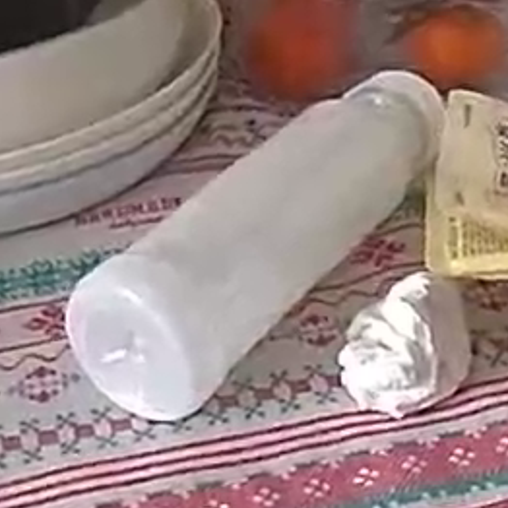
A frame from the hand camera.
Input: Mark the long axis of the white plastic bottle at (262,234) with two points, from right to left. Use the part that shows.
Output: (434,88) and (98,388)
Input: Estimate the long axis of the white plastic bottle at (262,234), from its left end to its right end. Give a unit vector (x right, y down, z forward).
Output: x=0.57, y=-0.52, z=0.64
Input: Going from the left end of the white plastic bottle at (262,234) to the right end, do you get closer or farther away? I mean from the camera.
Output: farther away
